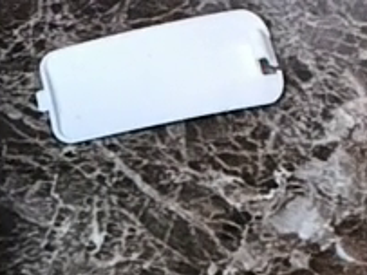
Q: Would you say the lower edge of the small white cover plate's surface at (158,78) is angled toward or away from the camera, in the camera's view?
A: Toward.
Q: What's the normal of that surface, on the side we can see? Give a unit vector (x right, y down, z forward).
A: [-0.09, -0.33, -0.94]
